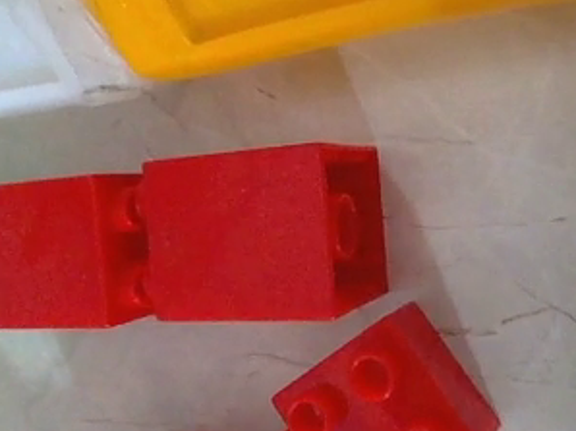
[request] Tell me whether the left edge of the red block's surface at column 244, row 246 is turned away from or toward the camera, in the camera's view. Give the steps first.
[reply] Normal (right, down, forward): x=-0.42, y=0.07, z=-0.90
Result: Away
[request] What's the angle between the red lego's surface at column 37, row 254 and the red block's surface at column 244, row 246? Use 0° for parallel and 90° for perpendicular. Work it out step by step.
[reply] Normal (right, down, forward): x=-0.42, y=0.06, z=-0.91
Other normal: x=-0.42, y=0.07, z=-0.90
Result: 0°
